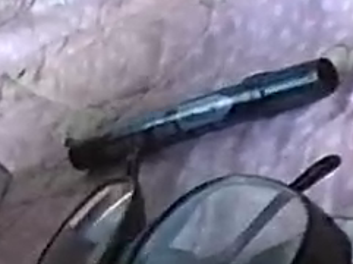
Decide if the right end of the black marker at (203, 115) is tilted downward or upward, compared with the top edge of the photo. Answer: up
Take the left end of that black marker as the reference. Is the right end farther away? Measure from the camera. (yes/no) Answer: no
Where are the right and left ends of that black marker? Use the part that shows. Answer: (338, 72) and (69, 162)
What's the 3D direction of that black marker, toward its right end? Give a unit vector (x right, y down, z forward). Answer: (0.72, -0.23, -0.65)
